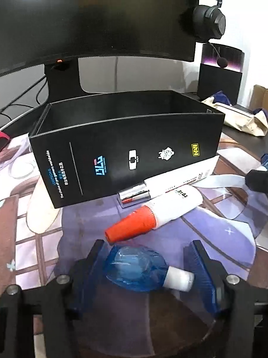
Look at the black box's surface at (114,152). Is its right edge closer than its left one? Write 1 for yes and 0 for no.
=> 0
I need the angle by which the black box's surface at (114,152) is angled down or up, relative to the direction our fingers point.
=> 28° down
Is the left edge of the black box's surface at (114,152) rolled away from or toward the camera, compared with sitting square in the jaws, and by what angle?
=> 21° toward the camera
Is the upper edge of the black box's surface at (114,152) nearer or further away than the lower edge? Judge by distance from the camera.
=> Nearer
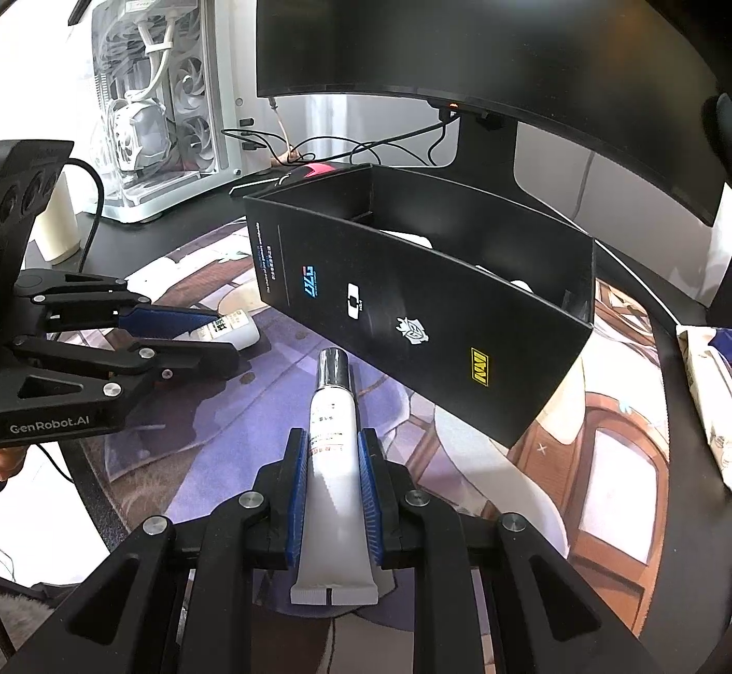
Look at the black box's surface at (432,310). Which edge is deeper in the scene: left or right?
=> The left edge
